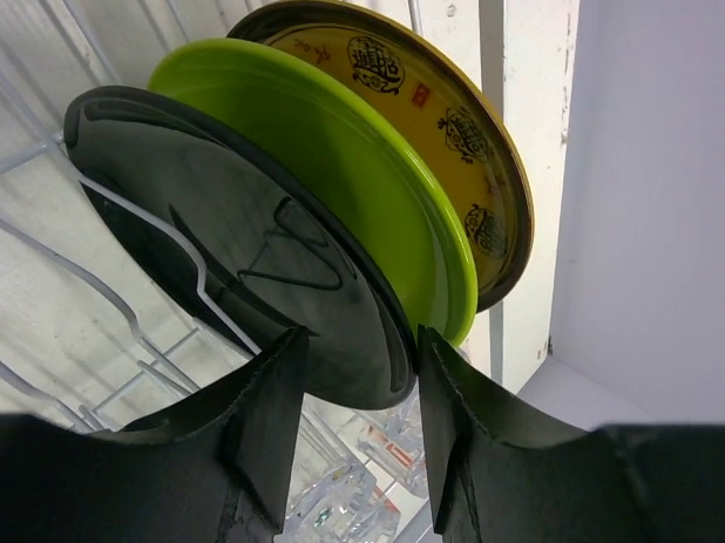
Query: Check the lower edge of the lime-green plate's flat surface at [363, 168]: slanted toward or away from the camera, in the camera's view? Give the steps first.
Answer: Normal (right, down, forward): (-0.48, 0.54, -0.69)
Result: Away
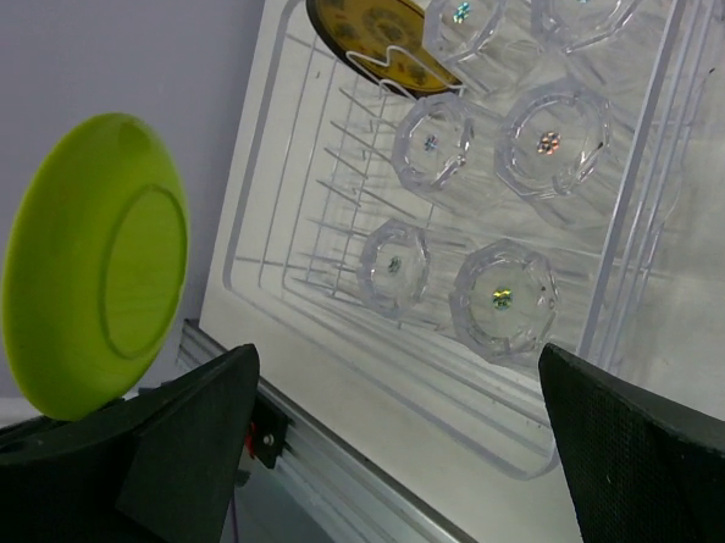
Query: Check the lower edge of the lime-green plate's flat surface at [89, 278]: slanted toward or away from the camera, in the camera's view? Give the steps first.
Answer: Normal (right, down, forward): (0.98, 0.17, -0.14)
Result: Away
